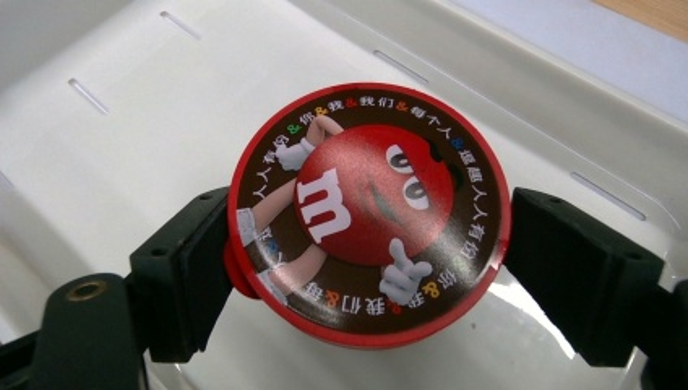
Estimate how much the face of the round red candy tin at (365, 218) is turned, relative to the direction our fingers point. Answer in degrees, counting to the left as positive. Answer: 2
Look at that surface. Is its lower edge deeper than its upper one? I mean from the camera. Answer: no
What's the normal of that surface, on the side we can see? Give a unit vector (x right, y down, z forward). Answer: [-0.01, -0.36, -0.93]
